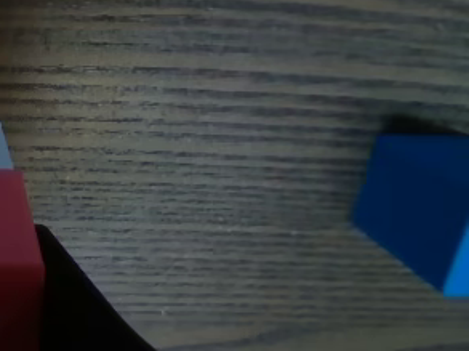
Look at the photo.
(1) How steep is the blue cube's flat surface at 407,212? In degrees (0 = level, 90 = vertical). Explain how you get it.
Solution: Normal (right, down, forward): (-0.85, 0.00, -0.52)
Up: (0.48, 0.45, -0.75)
Result: 89°
